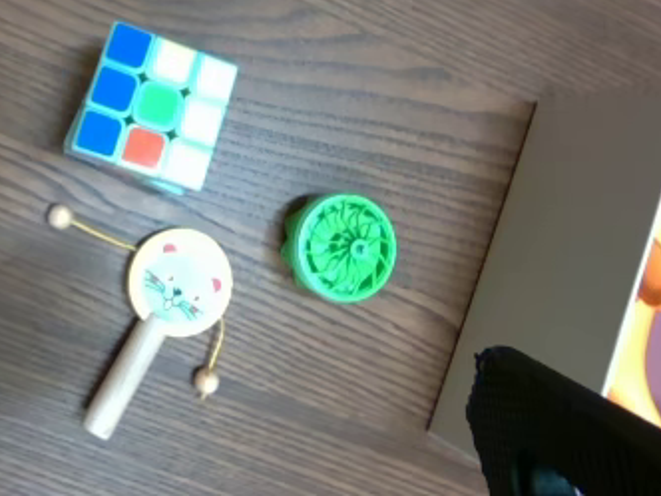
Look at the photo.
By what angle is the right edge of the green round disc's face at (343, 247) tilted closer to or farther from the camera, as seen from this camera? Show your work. Normal (right, down, forward): [0.40, 0.10, -0.91]
Result: farther by 25°
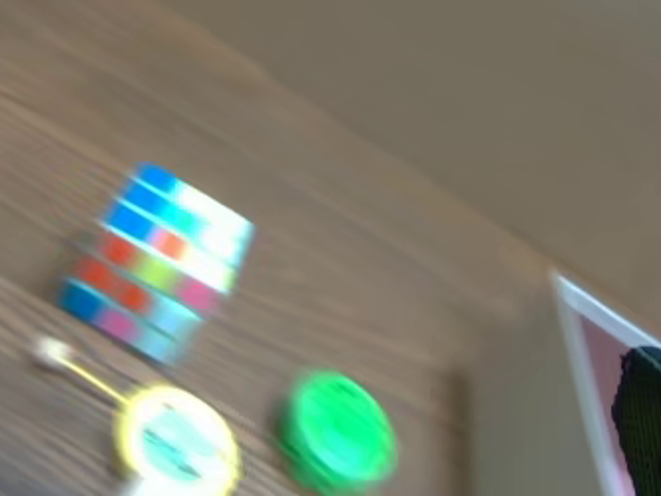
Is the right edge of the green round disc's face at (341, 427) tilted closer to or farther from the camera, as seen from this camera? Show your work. Normal (right, down, forward): [0.51, -0.63, -0.59]
Result: farther
